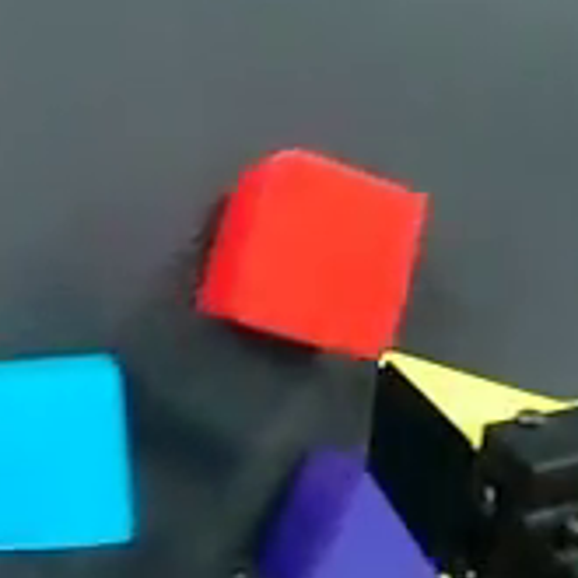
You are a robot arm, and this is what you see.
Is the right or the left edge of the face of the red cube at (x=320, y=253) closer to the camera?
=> Left.
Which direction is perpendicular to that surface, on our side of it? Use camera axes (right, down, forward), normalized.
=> x=0.29, y=0.00, z=-0.96
